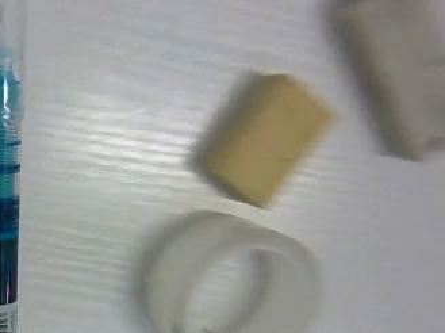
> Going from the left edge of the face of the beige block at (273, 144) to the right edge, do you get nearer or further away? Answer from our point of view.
Further away
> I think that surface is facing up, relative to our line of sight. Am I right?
No
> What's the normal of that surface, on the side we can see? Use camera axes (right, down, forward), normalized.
[0.46, 0.15, -0.87]
